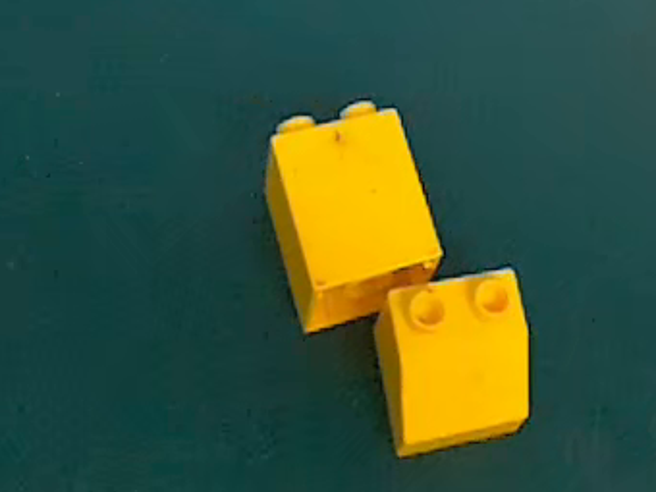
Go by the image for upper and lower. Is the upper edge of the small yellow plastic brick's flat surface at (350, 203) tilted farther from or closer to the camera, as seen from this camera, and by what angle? 21° farther
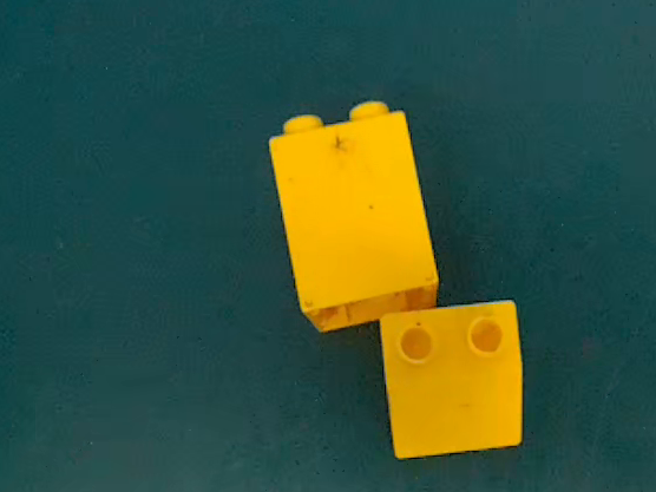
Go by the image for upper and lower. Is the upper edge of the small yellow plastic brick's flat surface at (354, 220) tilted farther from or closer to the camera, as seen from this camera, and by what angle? 14° farther
